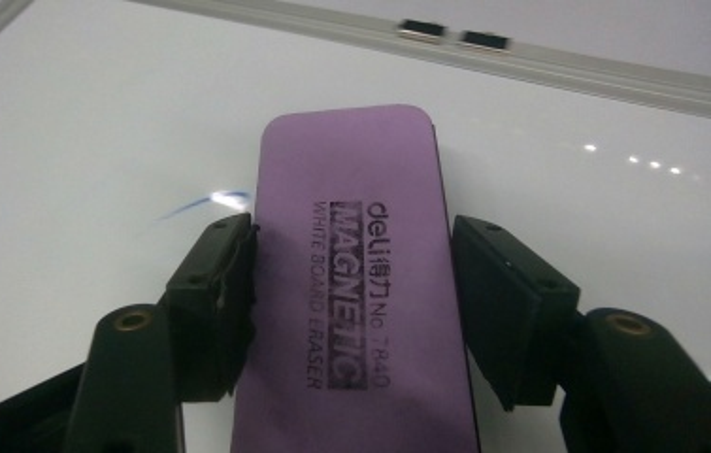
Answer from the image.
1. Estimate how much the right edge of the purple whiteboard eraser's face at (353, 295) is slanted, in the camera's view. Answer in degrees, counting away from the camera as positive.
-3
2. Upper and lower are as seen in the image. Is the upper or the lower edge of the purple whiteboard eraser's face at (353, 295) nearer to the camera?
lower
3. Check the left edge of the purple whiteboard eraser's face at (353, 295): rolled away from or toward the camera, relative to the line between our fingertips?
away
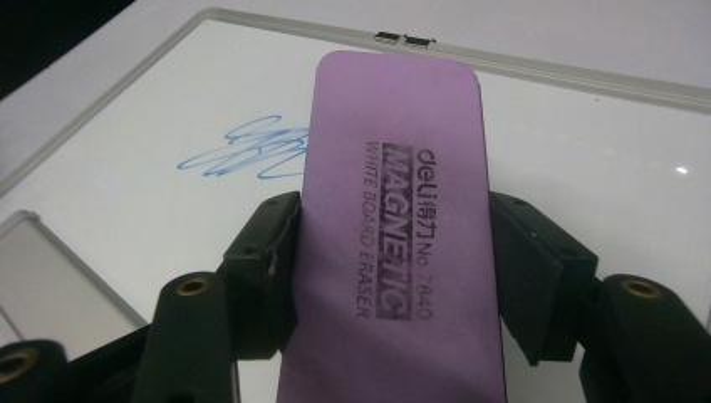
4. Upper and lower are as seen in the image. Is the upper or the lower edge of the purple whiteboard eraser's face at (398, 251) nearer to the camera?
lower
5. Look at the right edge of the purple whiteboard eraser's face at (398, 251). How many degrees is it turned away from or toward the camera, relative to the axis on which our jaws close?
toward by 1 deg
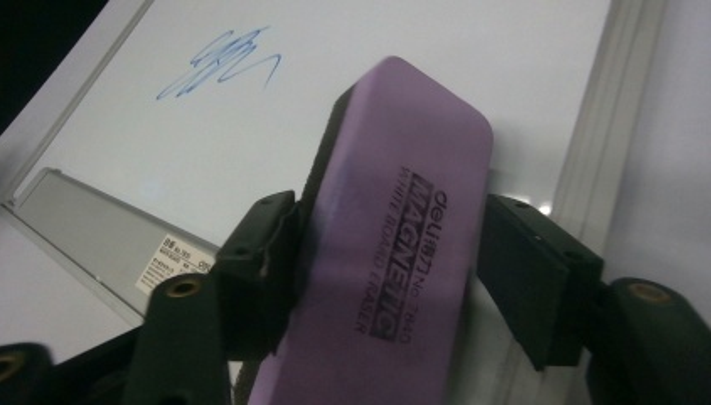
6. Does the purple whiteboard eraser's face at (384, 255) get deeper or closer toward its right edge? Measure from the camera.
deeper
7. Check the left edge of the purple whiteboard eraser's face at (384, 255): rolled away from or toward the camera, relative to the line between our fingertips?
toward
